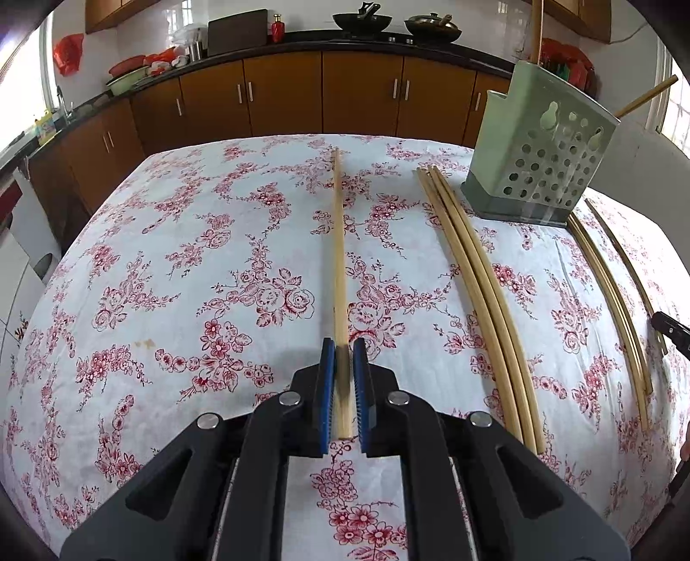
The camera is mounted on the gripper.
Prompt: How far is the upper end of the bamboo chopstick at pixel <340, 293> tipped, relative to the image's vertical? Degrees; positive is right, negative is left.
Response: -1

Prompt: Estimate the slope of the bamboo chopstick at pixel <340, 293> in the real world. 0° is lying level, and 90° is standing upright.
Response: 1 deg

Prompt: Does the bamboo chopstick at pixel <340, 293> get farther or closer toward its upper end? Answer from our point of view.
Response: Farther

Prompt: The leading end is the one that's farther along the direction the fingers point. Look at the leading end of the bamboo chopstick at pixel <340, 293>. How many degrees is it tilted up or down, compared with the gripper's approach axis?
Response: Up by 36 deg

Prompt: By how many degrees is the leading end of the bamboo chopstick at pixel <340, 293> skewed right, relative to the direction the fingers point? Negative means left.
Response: -2

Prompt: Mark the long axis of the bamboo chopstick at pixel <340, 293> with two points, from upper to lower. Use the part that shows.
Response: <337, 148> and <344, 438>

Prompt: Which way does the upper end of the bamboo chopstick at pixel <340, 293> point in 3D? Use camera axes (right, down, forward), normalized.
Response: x=-0.03, y=-0.78, z=0.62

